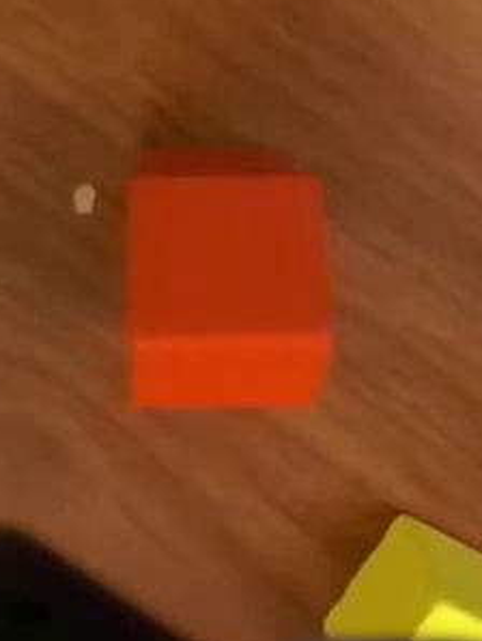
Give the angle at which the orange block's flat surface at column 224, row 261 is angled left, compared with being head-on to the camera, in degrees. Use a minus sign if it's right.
2

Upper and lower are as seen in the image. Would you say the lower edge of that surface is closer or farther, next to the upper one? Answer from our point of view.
closer

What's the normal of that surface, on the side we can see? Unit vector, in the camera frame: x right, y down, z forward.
[-0.02, -0.47, -0.88]

